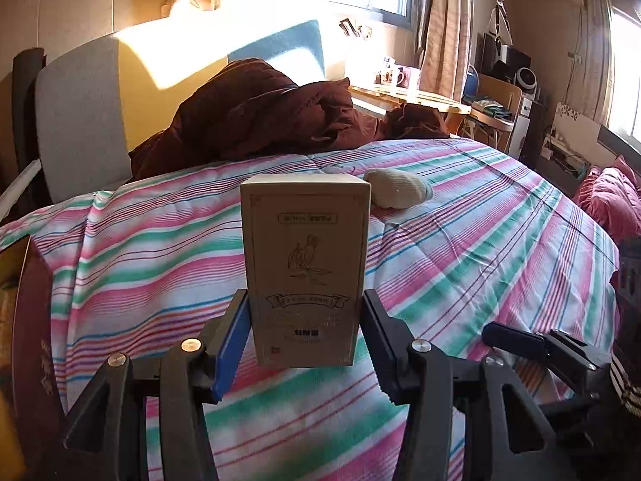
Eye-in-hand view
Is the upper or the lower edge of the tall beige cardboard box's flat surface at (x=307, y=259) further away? Lower
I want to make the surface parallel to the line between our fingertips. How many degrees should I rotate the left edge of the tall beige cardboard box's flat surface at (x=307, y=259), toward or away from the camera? Turn it 2 degrees toward the camera
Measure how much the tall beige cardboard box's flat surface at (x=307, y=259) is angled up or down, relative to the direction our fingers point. 1 degree down
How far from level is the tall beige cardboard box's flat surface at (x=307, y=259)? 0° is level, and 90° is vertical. 70 degrees
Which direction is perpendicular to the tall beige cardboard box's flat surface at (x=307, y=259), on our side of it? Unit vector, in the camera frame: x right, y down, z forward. x=0.03, y=0.34, z=-0.94
